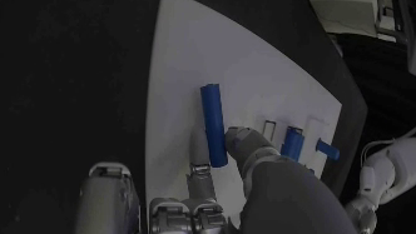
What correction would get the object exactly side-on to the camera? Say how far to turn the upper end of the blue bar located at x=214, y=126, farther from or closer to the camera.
turn it 8° farther from the camera
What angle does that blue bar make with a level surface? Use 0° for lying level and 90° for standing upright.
11°
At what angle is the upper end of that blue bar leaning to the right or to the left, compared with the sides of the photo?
6° to the left
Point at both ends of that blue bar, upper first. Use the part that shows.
x=209, y=84 and x=219, y=167
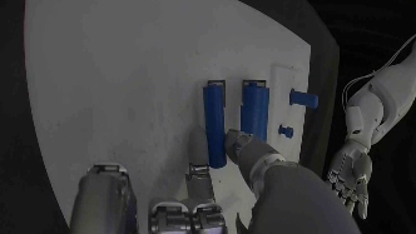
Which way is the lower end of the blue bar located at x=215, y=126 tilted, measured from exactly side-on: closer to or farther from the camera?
farther from the camera
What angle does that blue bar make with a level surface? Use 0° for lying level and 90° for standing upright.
1°
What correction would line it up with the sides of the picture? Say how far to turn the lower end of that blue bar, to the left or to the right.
turn it 2° to the left
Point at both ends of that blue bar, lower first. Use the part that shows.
x=217, y=168 and x=213, y=84
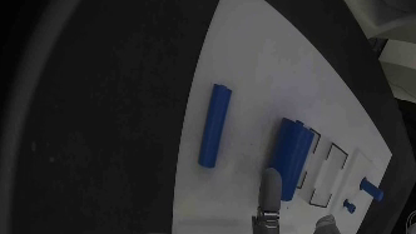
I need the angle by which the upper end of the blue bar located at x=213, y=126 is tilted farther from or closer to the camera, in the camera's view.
5° closer to the camera
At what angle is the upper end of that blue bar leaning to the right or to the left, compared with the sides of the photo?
13° to the right
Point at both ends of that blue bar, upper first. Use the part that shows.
x=224, y=86 and x=205, y=167
